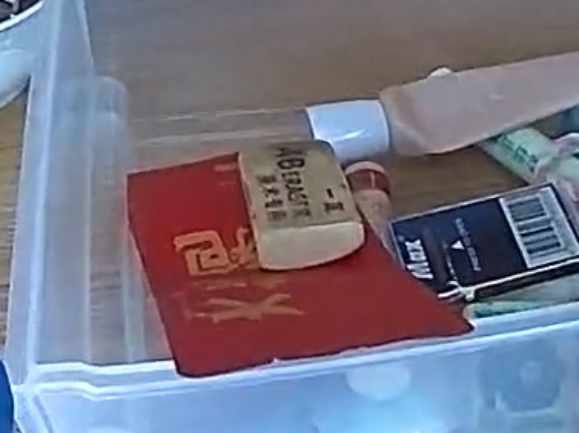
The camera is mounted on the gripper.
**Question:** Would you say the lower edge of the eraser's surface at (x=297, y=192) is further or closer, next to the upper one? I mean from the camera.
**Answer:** Closer

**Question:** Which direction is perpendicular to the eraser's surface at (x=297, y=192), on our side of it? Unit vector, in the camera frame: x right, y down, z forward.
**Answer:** x=-0.07, y=-0.82, z=-0.57

